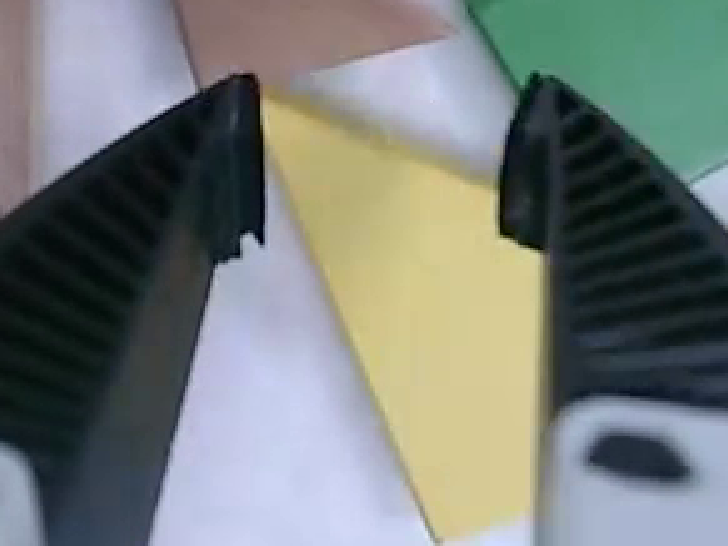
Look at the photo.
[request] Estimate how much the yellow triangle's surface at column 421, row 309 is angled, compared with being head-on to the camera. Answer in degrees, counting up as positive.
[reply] -27
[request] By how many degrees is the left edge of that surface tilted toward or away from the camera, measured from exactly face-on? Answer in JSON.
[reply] {"direction": "toward", "degrees": 3}
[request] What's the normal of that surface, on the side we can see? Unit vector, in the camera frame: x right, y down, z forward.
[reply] (0.01, 0.43, -0.90)
